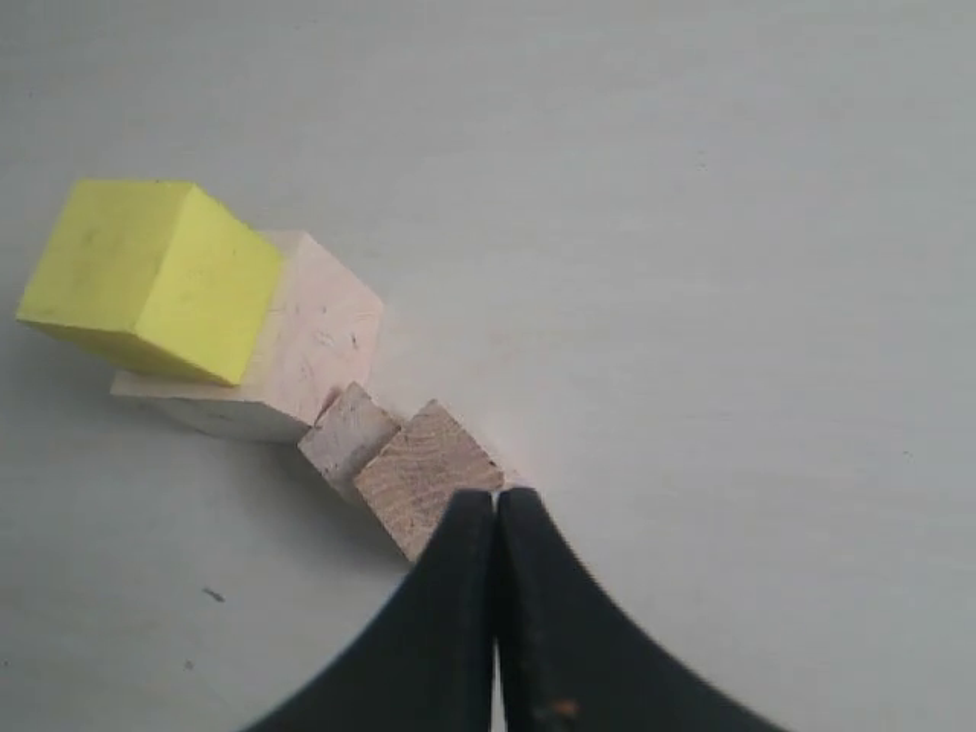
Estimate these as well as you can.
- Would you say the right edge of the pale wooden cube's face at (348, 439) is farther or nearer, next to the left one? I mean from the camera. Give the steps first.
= Normal (right, down, forward): [-0.34, -0.32, -0.88]
Result: nearer
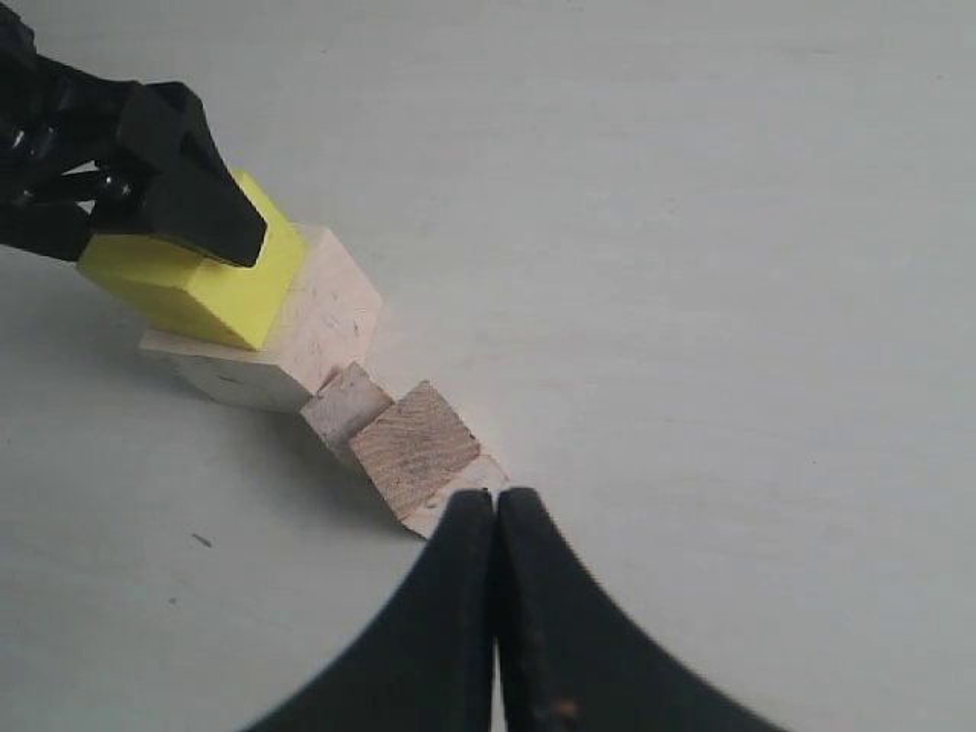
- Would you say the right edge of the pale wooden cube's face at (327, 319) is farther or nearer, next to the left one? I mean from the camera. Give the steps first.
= Normal (right, down, forward): [0.94, 0.11, -0.31]
Result: farther
